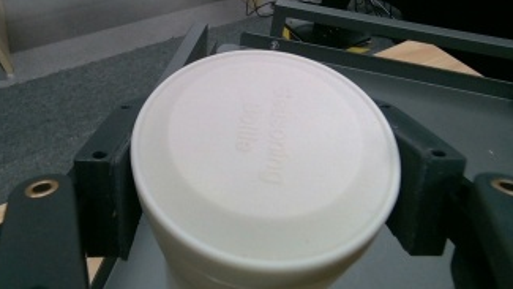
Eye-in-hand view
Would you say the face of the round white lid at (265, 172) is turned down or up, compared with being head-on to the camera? Up.
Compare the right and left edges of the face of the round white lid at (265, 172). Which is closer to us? The left edge.
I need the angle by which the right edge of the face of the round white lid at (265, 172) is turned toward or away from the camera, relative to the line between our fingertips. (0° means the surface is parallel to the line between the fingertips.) Away from the camera by 2°.
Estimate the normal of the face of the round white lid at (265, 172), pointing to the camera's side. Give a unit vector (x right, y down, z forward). [0.12, -0.57, -0.81]
